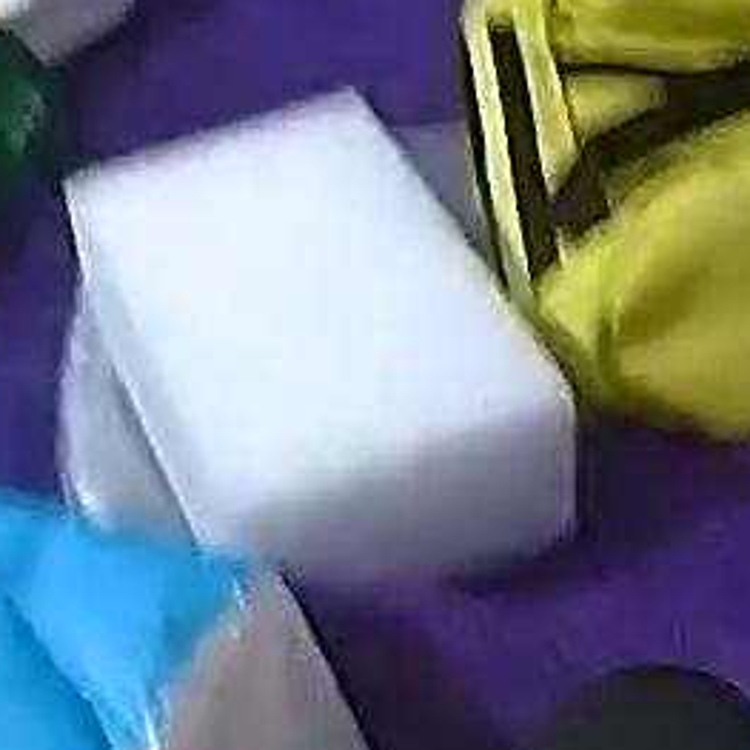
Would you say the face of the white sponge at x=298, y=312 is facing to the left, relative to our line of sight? yes
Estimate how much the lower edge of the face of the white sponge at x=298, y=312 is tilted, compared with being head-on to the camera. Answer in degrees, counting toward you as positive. 48
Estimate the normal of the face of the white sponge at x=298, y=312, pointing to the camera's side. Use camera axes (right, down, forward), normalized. [-0.12, -0.71, -0.69]
